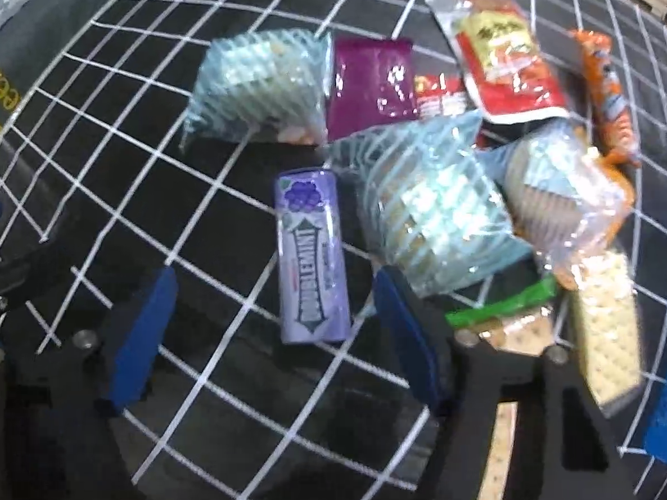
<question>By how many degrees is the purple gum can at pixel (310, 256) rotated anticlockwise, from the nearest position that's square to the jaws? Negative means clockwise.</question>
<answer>3</answer>
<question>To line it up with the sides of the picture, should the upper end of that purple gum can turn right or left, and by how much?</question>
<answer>turn it 4° right</answer>
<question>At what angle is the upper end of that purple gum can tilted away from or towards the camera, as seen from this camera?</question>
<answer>12° away from the camera</answer>
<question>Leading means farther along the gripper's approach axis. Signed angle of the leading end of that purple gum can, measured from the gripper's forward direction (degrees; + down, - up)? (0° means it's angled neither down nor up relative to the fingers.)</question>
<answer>-50</answer>
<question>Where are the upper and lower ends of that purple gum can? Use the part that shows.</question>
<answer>(304, 169) and (315, 343)</answer>
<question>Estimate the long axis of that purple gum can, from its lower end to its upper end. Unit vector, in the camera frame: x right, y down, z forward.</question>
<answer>[-0.09, -0.97, 0.21]</answer>
